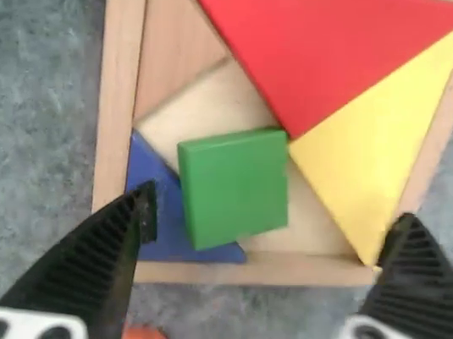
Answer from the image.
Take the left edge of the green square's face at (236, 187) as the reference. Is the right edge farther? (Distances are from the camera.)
Yes.

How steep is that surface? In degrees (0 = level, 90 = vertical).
5 degrees.

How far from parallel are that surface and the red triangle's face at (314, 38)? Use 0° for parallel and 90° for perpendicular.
5 degrees.

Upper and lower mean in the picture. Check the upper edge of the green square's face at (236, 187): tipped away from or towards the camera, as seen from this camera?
Towards.

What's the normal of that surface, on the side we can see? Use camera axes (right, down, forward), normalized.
(0.34, 0.36, -0.87)

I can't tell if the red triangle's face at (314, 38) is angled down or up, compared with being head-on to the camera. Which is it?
Down.

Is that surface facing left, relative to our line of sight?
No.

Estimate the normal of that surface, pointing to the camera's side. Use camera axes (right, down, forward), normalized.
(0.28, 0.42, -0.86)

